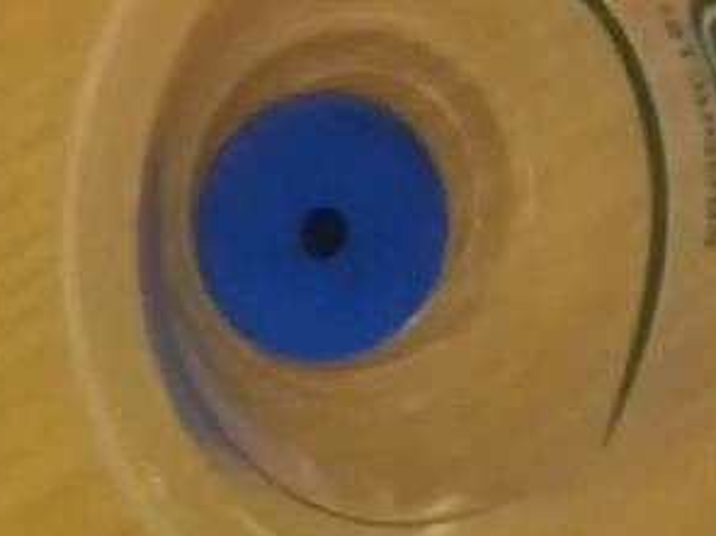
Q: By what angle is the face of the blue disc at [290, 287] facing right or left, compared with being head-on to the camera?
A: 6 deg right.
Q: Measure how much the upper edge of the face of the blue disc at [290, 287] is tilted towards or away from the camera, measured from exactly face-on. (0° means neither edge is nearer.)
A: 4 deg towards.
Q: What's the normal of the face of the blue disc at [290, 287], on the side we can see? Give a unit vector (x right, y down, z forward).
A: (0.15, 0.07, -0.99)
